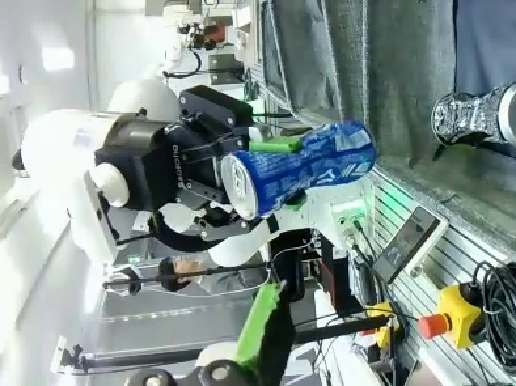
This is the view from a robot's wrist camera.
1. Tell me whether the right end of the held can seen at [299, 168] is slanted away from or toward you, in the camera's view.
away from me
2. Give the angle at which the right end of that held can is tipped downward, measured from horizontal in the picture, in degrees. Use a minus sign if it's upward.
-22
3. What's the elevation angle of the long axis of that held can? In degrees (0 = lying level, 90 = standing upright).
66 degrees
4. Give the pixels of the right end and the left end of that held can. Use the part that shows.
[371, 139] and [227, 198]
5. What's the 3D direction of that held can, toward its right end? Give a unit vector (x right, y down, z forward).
(0.83, -0.35, 0.44)
